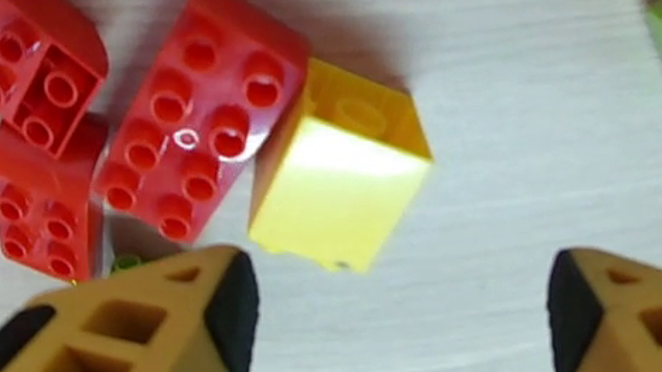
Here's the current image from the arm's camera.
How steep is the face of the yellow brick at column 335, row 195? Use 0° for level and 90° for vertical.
1°

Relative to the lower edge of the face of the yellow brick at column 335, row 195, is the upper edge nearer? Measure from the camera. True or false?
true

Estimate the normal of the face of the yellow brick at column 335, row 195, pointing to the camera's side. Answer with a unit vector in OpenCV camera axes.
[0.02, 0.59, -0.81]

